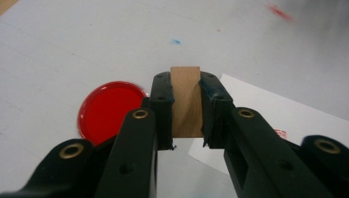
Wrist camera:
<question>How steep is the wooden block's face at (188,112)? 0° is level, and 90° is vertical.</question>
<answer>19 degrees.</answer>
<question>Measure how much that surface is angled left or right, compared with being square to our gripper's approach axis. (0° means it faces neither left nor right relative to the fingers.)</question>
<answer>3 degrees right.</answer>
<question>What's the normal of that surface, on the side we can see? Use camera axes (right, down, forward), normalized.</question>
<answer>[0.05, -0.11, -0.99]</answer>
